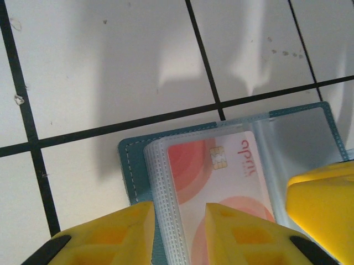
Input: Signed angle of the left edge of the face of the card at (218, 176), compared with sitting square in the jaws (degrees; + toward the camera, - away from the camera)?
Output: 22
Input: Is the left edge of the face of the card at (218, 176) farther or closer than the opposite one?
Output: closer
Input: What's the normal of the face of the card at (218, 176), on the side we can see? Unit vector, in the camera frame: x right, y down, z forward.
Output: (0.38, -0.18, -0.91)
